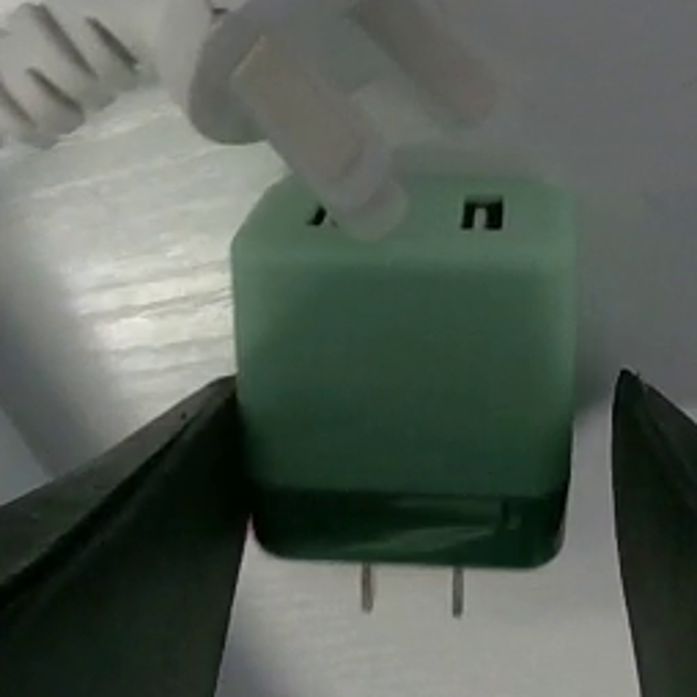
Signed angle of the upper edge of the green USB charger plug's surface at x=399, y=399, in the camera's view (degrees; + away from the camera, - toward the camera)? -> -27
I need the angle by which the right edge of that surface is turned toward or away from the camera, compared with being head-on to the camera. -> Toward by 10 degrees
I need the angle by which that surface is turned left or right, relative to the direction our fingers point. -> Left by 6 degrees
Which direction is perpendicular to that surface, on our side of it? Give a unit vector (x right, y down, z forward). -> (-0.20, 0.40, -0.89)
